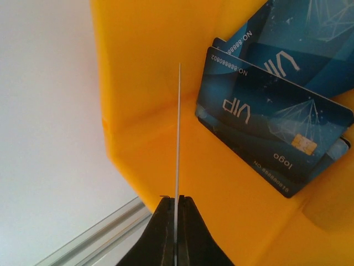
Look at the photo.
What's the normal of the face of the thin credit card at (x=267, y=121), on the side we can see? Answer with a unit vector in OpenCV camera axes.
[-0.74, 0.39, -0.54]
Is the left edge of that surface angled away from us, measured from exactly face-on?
yes
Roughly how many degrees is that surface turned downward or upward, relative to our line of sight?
downward by 24 degrees
